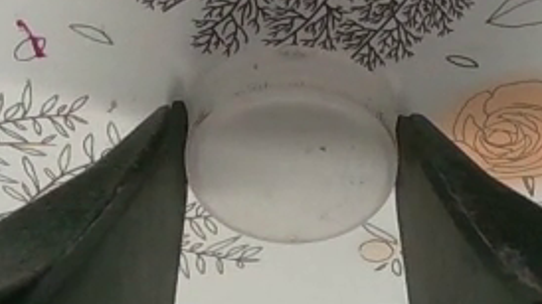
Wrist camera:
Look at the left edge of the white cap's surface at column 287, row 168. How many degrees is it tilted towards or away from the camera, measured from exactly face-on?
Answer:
0 degrees.
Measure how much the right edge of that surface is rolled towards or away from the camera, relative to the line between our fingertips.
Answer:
1 degree away.
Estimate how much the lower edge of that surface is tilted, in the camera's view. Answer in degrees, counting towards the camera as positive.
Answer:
-42
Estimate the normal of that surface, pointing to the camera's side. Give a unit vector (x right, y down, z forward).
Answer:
[-0.02, 0.65, -0.76]
